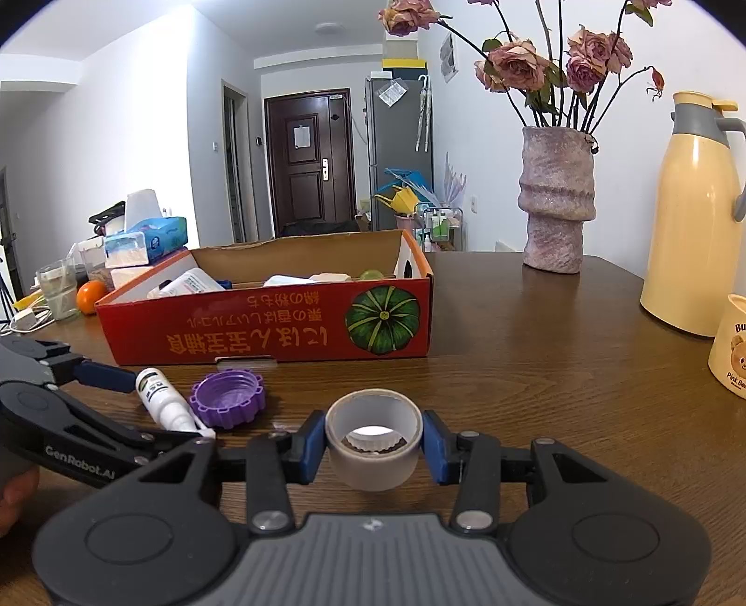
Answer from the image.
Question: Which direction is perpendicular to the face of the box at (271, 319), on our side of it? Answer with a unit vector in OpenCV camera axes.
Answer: [0.01, 0.42, -0.91]

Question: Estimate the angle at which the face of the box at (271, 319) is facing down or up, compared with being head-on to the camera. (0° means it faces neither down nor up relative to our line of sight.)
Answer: 28 degrees down

